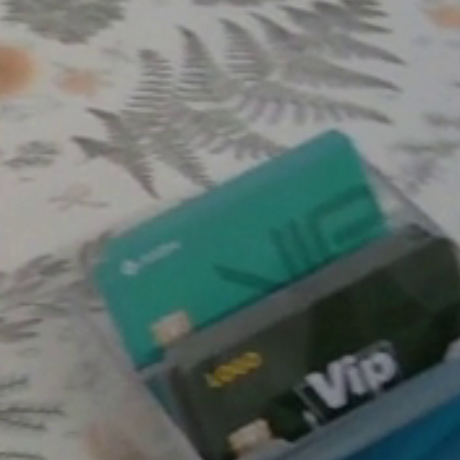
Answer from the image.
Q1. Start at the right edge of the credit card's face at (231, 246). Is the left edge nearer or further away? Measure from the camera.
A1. nearer

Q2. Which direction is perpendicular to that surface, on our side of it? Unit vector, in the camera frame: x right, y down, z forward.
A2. (0.48, -0.13, -0.87)

